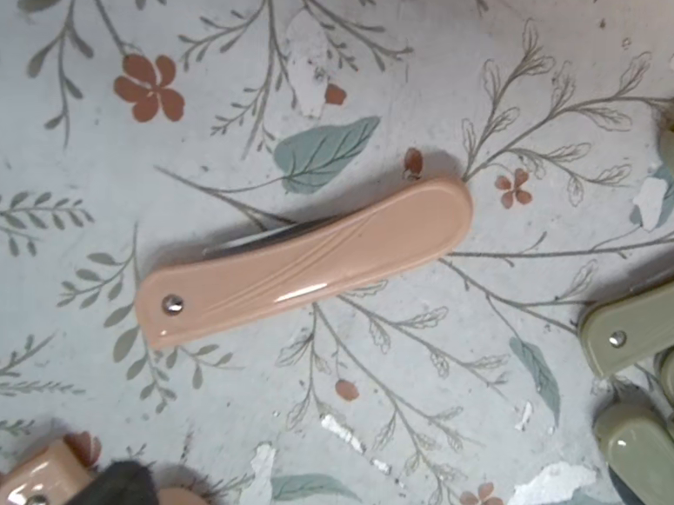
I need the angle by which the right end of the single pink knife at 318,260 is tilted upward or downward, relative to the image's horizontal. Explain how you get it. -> Ends: right 473,202; left 139,326
Result: 20 degrees upward
